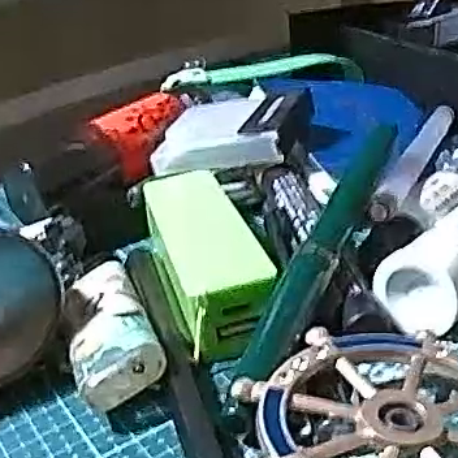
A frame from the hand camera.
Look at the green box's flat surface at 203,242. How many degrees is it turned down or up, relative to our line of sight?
65° up

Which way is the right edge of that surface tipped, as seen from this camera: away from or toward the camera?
toward

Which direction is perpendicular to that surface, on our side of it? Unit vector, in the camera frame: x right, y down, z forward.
[-0.14, -0.90, -0.41]

